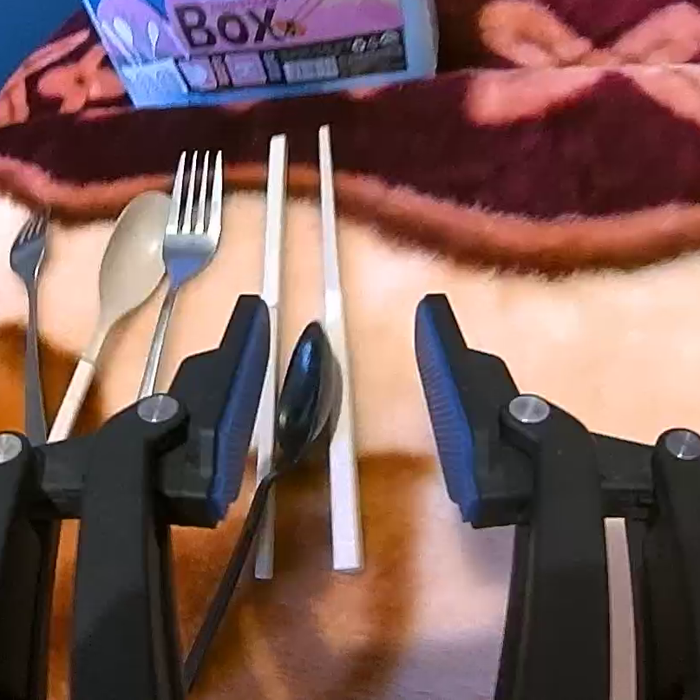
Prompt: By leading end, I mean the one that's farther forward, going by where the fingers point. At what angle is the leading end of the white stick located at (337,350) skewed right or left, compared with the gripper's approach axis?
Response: left by 4°

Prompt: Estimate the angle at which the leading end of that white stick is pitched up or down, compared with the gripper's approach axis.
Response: up by 26°

